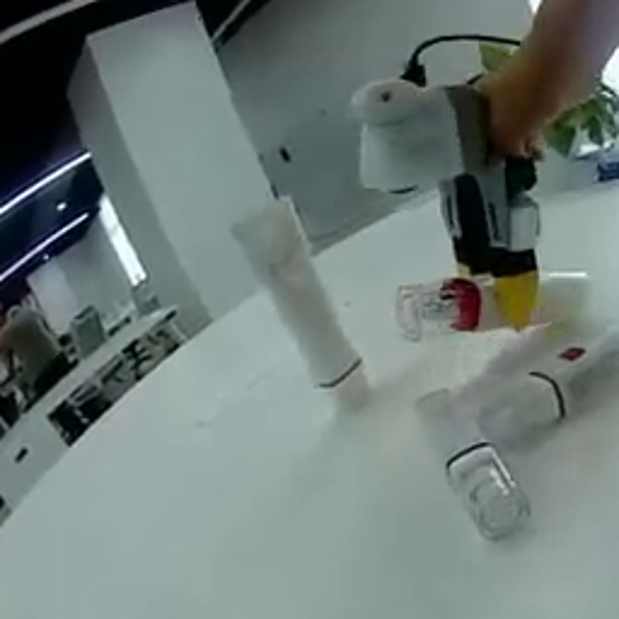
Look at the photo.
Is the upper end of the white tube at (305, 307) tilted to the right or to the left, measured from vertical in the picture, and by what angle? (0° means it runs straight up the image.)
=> Left by 27°.
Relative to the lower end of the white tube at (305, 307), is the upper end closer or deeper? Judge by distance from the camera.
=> Closer.
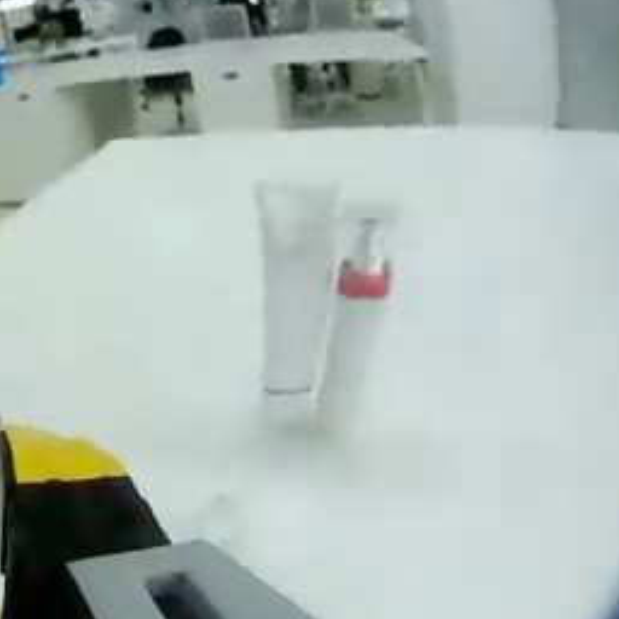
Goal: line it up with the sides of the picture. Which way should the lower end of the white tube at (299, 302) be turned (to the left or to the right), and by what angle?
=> Turn it right by 3°.
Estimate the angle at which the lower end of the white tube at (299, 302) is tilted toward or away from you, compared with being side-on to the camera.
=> Away by 28°.
